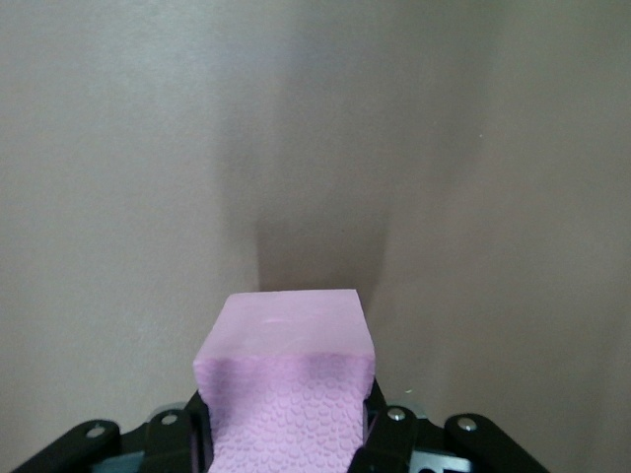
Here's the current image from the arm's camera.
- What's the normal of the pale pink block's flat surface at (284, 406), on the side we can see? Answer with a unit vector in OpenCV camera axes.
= x=0.00, y=0.10, z=-1.00
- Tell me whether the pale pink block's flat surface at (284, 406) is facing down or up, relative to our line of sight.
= down
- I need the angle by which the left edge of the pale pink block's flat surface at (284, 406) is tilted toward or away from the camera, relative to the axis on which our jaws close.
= 0°
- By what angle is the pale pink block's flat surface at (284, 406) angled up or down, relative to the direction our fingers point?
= 1° up
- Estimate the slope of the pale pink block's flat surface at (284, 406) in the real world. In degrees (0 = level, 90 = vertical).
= 10°
